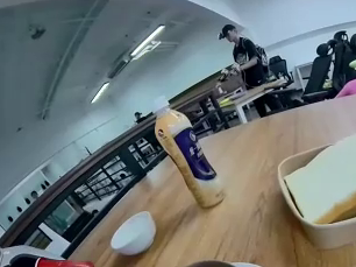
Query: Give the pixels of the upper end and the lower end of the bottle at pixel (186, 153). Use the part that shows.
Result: (157, 98) and (214, 205)
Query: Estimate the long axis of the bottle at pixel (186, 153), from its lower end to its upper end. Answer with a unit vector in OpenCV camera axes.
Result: x=-0.47, y=-0.88, z=-0.07
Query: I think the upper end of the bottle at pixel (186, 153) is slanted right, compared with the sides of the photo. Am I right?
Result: No
